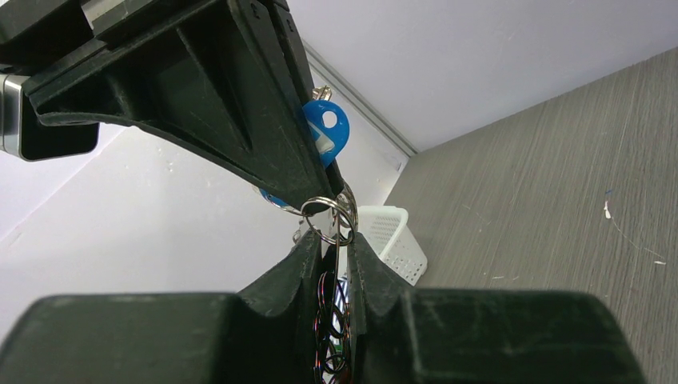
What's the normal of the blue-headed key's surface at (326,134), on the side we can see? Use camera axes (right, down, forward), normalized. x=0.07, y=0.23, z=-0.97
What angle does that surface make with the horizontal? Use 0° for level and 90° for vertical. 87 degrees
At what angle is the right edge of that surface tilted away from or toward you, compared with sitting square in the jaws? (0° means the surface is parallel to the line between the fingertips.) away by 4 degrees
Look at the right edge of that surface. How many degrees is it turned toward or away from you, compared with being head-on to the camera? away by 2 degrees
